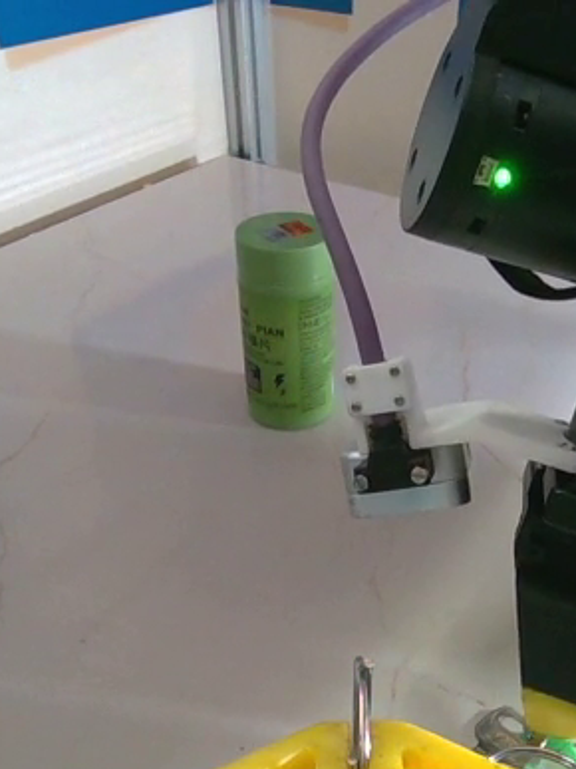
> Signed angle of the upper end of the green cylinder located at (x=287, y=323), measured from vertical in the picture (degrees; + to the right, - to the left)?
-6
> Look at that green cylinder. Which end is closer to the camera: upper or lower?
upper
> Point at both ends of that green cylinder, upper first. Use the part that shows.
(x=276, y=213) and (x=298, y=428)
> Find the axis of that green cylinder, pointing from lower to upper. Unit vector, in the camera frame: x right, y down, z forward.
x=-0.09, y=-0.84, z=-0.53
